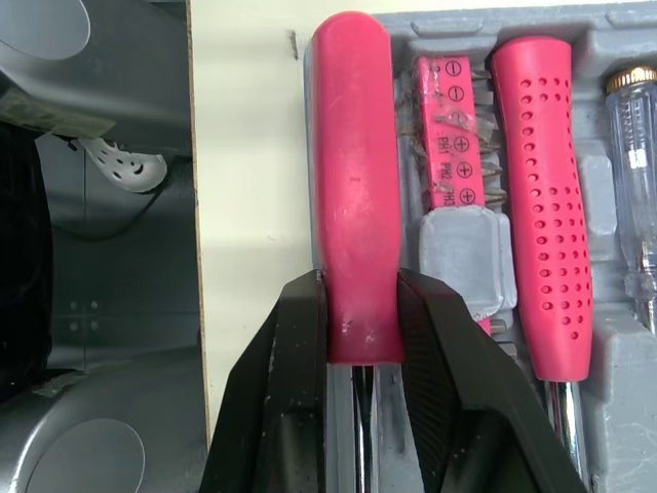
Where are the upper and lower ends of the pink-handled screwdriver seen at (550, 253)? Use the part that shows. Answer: (528, 35) and (571, 484)
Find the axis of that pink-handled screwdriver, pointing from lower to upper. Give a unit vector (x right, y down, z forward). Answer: (-0.08, -1.00, 0.03)
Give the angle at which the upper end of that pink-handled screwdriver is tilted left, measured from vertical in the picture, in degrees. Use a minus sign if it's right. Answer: 6
